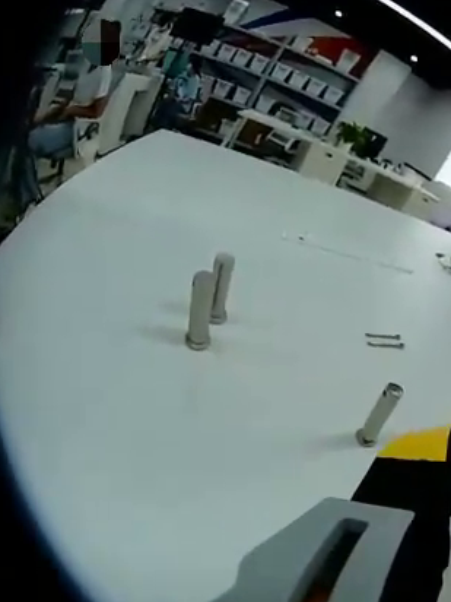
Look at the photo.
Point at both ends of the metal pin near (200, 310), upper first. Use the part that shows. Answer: (205, 270) and (198, 350)
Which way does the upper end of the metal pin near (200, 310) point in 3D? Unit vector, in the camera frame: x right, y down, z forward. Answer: (0.15, -0.84, -0.52)
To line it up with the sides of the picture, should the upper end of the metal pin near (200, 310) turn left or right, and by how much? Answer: Turn it left by 5 degrees
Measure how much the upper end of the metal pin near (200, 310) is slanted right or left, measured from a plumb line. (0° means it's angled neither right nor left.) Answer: Left by 1 degree
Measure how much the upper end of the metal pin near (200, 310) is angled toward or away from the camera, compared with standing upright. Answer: Away from the camera by 4 degrees
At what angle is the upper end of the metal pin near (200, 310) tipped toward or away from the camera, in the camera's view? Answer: Toward the camera by 34 degrees
